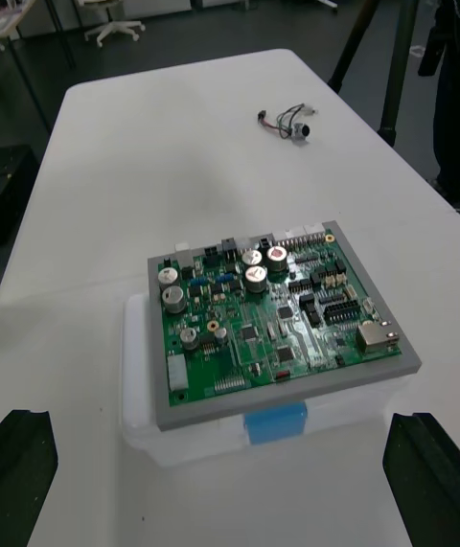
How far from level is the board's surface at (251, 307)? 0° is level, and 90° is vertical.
1°

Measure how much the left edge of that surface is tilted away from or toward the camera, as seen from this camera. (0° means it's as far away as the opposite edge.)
Away by 3°

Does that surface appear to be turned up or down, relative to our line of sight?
Up

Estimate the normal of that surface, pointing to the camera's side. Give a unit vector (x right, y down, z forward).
x=-0.09, y=-0.64, z=-0.76

